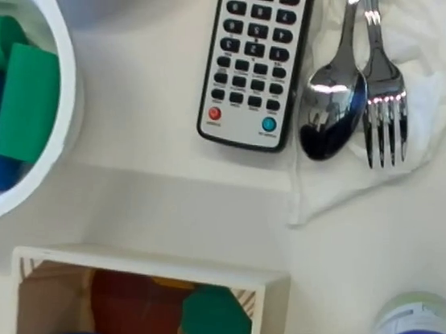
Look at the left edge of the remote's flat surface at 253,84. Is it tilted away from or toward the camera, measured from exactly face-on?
Away from the camera.
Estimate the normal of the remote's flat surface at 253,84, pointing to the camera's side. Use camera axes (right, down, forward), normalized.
x=-0.30, y=-0.03, z=-0.96
